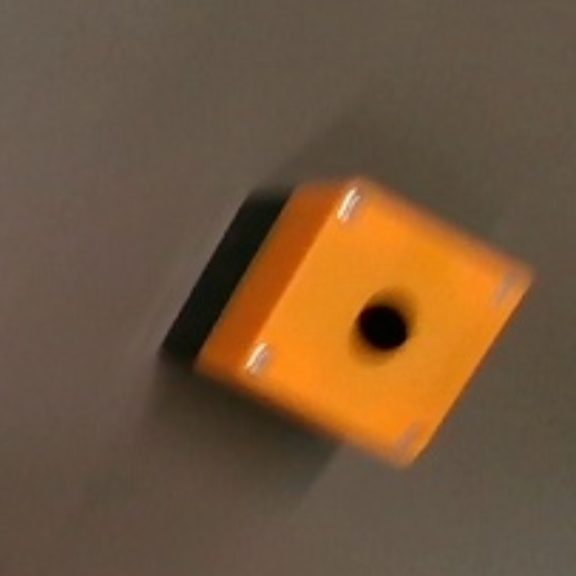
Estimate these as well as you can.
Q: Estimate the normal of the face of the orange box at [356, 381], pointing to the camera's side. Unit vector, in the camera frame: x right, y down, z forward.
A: (0.51, 0.05, -0.86)
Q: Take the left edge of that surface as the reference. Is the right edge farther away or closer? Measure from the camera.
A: farther away
